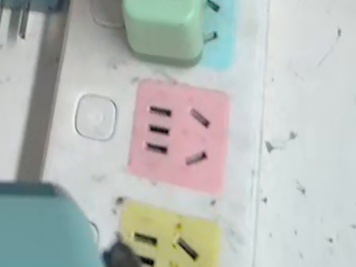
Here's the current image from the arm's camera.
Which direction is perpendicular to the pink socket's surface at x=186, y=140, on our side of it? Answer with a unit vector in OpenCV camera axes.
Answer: [-0.04, -0.15, -0.99]
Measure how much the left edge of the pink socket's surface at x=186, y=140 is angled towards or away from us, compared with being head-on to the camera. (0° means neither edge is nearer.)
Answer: 1 deg away
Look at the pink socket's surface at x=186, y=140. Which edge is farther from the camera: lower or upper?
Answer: upper
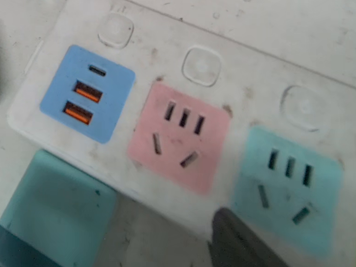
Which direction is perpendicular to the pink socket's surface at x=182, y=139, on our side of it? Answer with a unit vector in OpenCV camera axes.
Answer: [0.19, -0.17, -0.97]
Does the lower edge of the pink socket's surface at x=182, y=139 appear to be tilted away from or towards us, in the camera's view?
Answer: towards
